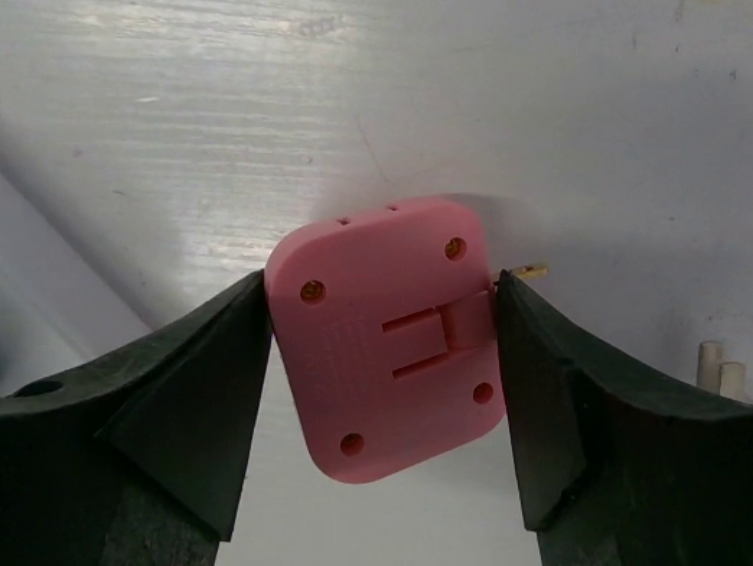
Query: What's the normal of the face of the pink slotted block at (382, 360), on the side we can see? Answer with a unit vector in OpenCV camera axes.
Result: [0.22, 0.25, -0.94]
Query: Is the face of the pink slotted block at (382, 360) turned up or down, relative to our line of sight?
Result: Down
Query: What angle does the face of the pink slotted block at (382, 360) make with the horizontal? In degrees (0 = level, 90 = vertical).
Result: 21 deg
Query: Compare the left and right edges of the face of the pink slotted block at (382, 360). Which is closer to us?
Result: The left edge
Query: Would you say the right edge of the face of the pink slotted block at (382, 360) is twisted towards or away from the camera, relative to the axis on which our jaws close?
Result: Away from the camera
